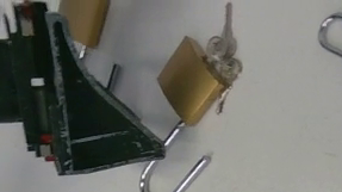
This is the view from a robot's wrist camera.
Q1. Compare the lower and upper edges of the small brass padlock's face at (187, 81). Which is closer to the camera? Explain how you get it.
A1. Normal (right, down, forward): [-0.70, -0.21, -0.68]
Result: Lower

